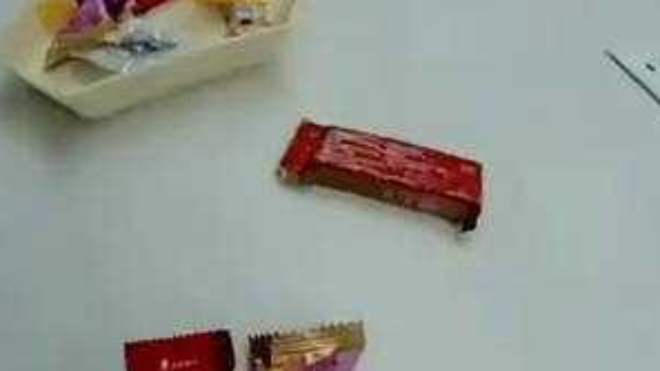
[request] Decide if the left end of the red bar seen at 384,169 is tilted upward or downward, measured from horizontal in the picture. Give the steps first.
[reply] Ends: left 284,145; right 484,197
Result: upward
